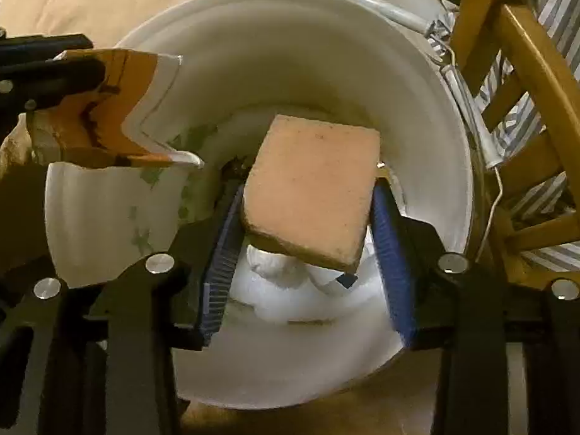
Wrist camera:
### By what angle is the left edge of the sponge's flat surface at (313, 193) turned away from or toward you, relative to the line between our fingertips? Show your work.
Normal (right, down, forward): [-0.03, -0.45, -0.89]
Line between the fingertips: [1.00, 0.01, -0.04]
Result: 0°.

